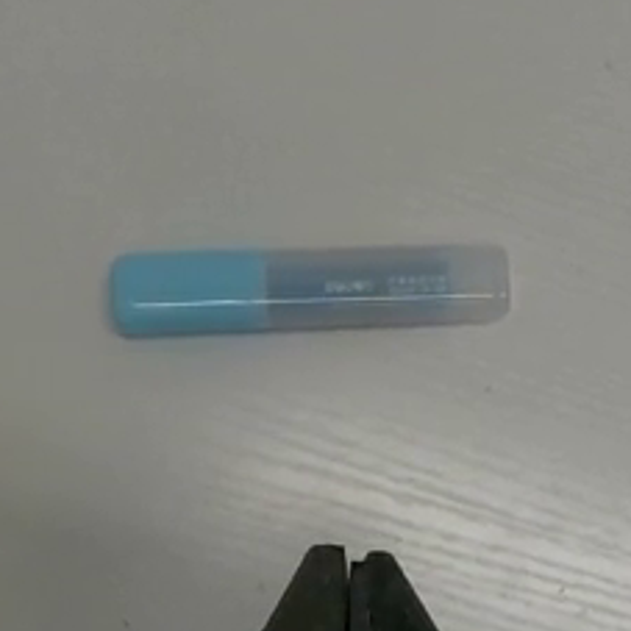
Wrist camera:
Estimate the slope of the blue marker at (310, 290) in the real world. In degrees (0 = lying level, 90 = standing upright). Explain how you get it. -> Ends: right (507, 283); left (109, 298)
Axis, left to right (right, down, forward): [0.99, -0.04, 0.11]
Up: [0.00, -0.21, -0.98]
Result: 6°
